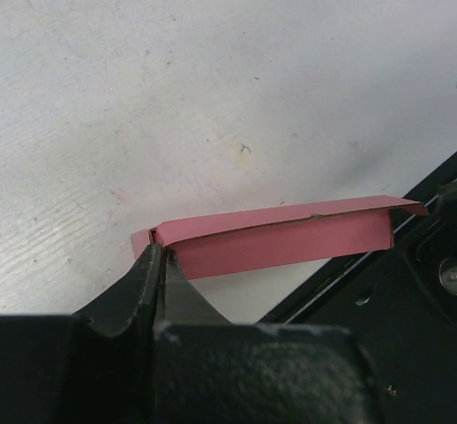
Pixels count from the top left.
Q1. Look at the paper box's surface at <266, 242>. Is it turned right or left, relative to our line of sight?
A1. right

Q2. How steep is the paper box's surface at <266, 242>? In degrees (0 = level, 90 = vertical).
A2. 26°

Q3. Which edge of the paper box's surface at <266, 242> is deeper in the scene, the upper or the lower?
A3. lower

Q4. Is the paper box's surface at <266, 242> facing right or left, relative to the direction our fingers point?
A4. right

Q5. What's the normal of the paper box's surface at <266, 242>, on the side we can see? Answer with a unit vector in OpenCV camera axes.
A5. [0.38, 0.28, -0.88]

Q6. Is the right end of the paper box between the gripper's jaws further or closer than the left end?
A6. further

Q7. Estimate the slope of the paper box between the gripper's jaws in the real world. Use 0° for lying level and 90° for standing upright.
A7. 2°

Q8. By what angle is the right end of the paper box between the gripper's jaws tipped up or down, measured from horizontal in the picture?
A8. up by 8°

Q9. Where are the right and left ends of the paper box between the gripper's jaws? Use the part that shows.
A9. <427, 216> and <133, 256>

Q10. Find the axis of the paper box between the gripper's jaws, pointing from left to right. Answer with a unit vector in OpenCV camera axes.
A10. [0.93, -0.11, 0.35]

